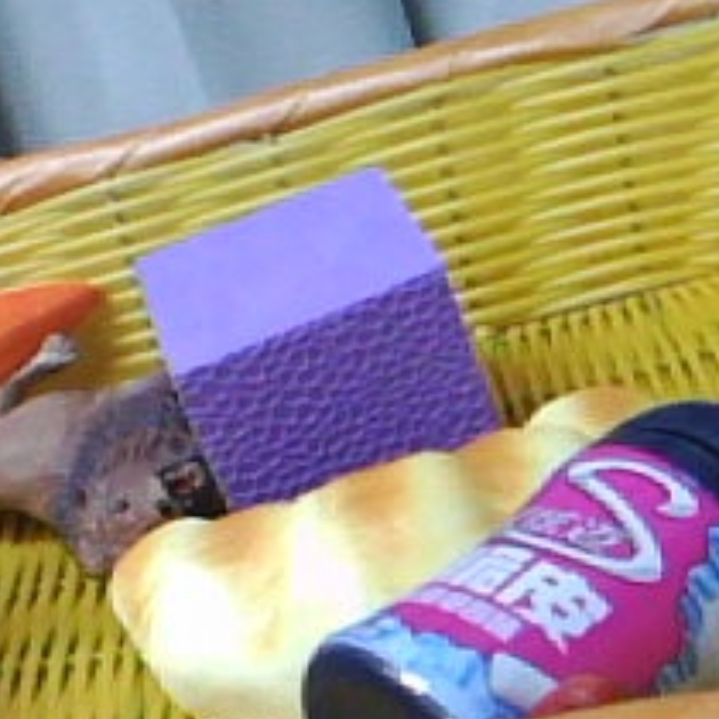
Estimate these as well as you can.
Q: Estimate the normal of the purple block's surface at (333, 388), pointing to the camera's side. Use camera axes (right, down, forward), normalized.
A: x=0.23, y=0.43, z=-0.88
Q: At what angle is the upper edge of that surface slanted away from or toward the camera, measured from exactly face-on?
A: Toward by 27°
